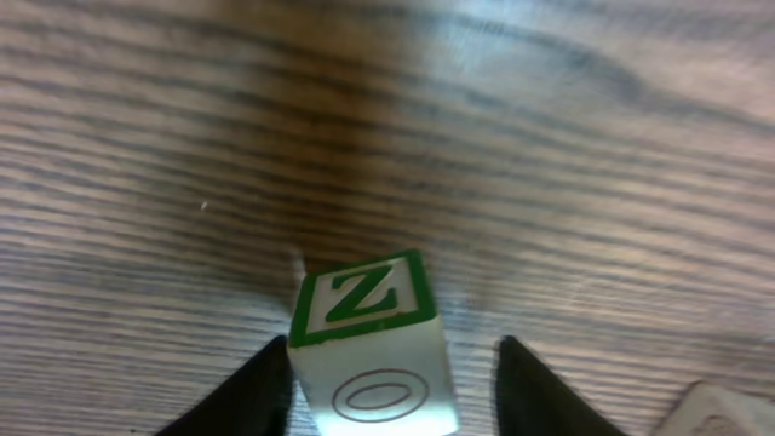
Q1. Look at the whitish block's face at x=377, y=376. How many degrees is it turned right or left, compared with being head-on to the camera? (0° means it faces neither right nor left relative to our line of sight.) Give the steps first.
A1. Normal (right, down, forward): x=0.02, y=0.34, z=-0.94
Result: 0°

